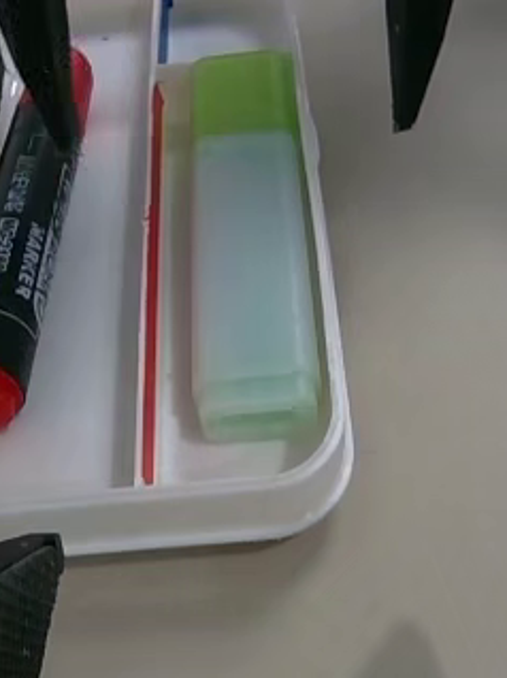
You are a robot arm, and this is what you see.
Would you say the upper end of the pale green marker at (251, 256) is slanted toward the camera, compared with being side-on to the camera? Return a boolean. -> false
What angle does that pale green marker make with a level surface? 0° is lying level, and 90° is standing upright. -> 2 degrees
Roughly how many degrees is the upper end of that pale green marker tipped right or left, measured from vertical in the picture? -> left by 3 degrees
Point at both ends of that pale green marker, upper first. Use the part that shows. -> (242, 52) and (260, 439)
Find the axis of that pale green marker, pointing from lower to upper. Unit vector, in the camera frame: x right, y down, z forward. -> x=-0.03, y=-0.76, z=0.65
